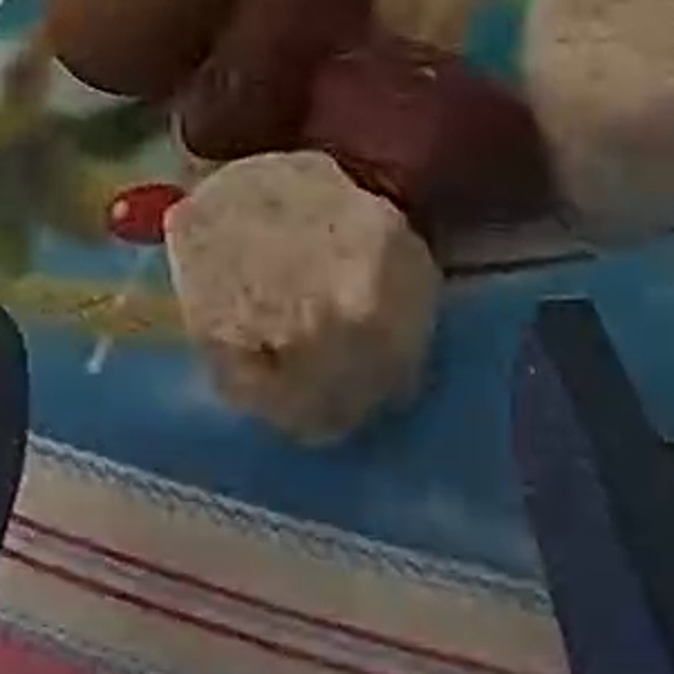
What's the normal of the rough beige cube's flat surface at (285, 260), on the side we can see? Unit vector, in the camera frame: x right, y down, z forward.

[-0.18, -0.49, -0.85]

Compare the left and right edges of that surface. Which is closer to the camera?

right

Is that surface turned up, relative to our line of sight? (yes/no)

yes

